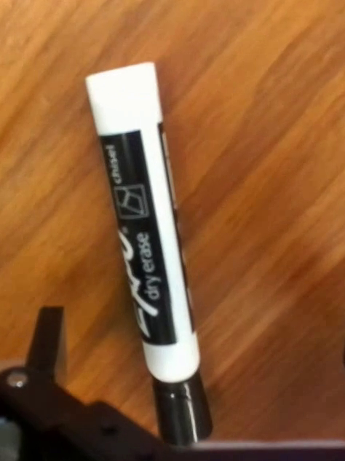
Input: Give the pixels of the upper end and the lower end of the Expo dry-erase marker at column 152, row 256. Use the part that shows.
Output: column 120, row 67 and column 184, row 444
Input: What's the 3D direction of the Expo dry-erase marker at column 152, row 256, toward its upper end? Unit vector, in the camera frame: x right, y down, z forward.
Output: [-0.15, -0.94, -0.30]
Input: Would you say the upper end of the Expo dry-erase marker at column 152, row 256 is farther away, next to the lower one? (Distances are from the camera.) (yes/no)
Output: no
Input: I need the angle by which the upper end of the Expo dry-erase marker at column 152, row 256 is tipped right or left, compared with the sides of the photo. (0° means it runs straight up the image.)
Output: 10° left
